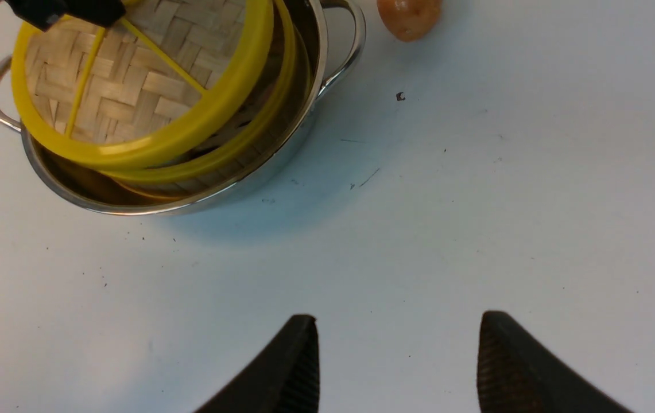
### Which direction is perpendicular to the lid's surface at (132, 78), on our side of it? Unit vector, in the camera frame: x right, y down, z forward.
(-0.15, -0.25, -0.96)

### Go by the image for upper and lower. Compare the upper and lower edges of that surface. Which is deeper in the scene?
The upper edge.

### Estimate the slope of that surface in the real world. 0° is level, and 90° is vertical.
10°.

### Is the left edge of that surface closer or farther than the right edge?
Farther.

